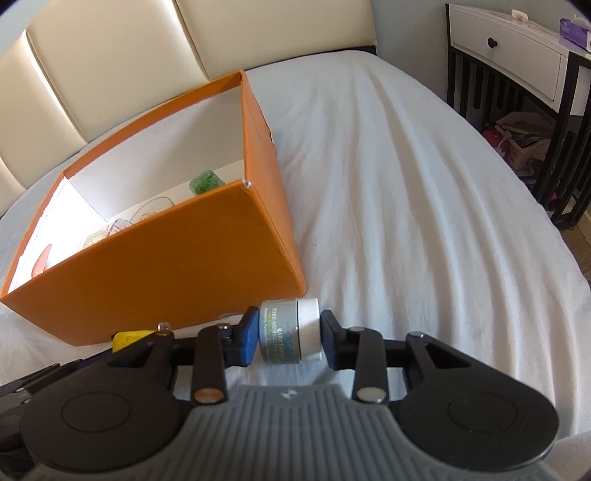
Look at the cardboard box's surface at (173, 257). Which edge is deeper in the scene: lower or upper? the lower edge
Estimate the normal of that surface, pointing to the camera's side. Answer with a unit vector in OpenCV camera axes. x=0.15, y=0.75, z=-0.64
